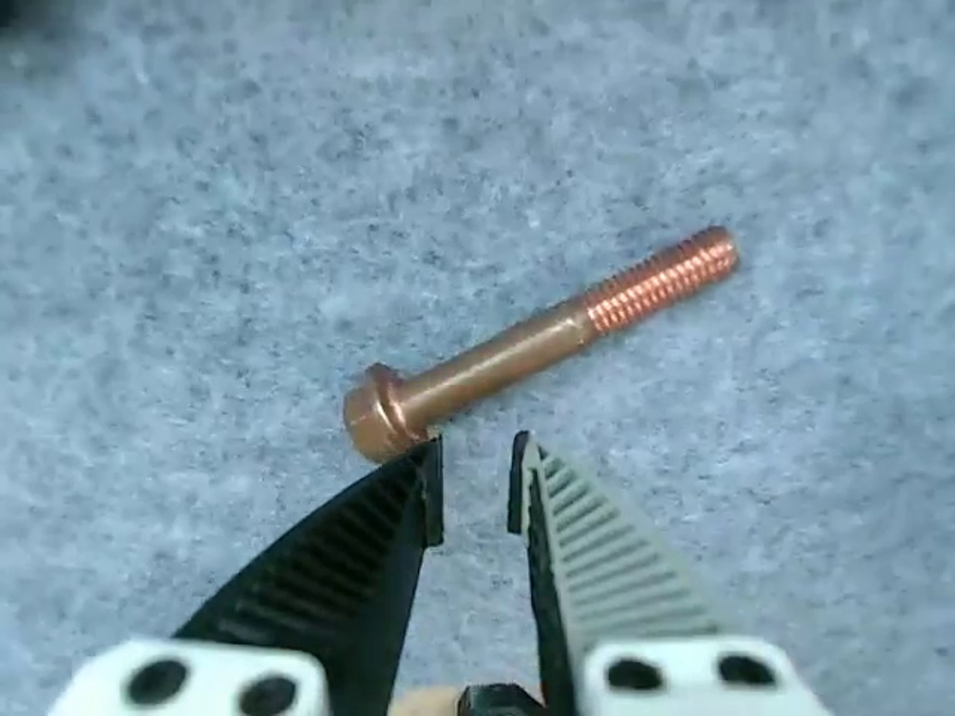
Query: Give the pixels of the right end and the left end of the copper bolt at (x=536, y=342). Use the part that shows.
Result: (x=736, y=245) and (x=348, y=433)
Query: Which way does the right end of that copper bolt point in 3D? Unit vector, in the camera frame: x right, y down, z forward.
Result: [0.88, -0.43, -0.21]
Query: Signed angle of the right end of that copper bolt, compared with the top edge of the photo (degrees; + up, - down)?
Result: 26
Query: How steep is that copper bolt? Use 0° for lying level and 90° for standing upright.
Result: 2 degrees.
